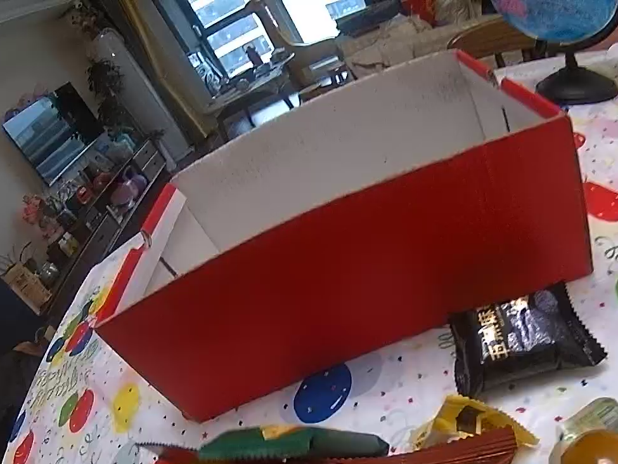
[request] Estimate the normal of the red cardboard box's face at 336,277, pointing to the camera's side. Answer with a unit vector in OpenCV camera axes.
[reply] x=0.03, y=0.55, z=-0.84
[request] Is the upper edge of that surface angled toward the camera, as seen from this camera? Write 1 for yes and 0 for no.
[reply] 1
